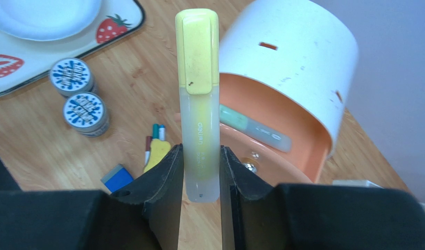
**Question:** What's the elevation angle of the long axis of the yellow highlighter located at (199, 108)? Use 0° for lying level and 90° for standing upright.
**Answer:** 31°.

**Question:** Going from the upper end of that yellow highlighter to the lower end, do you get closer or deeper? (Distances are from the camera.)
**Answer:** Deeper.

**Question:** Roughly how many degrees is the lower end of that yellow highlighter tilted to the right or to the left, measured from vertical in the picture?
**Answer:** 2° to the right.

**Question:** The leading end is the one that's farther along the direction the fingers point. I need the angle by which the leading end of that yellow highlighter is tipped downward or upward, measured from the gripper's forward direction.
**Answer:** 59° upward.

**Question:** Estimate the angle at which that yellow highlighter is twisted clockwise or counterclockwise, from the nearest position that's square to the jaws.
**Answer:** 2° counterclockwise.

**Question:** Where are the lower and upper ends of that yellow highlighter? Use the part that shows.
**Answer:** (203, 202) and (195, 9)

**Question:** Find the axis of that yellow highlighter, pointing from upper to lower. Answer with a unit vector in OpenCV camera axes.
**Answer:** [0.02, 0.94, 0.34]

